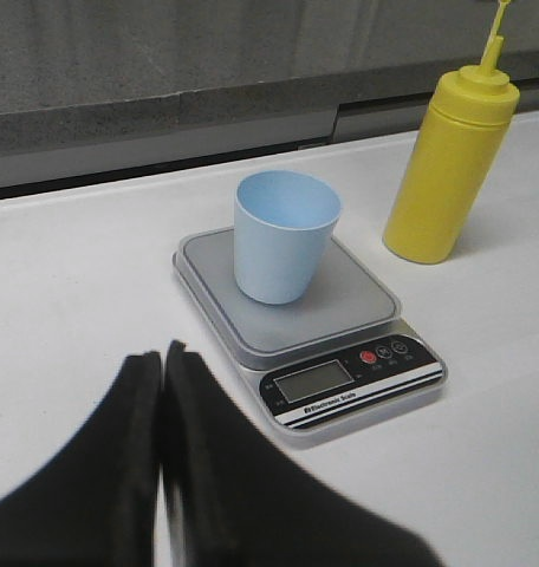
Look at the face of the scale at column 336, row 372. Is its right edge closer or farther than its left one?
Farther
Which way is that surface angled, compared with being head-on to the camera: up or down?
Up
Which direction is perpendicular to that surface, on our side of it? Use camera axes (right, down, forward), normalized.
[0.22, -0.67, -0.71]
